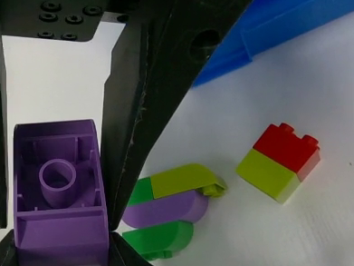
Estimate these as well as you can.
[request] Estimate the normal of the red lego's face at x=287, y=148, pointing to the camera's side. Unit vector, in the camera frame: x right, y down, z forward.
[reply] (-0.31, -0.31, -0.90)
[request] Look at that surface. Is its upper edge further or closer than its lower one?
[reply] further
